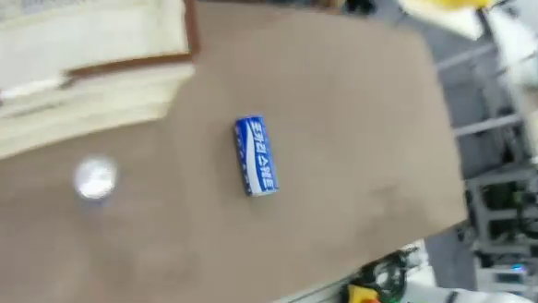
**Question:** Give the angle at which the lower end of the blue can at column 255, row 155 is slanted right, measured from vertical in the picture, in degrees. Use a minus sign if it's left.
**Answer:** 13

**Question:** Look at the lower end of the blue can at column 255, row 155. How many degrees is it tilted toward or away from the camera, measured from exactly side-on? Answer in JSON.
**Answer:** {"direction": "toward", "degrees": 11}

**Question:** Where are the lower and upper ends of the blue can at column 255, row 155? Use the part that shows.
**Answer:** column 265, row 194 and column 246, row 116

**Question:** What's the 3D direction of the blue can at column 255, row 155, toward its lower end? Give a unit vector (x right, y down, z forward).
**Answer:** x=0.23, y=0.95, z=-0.18

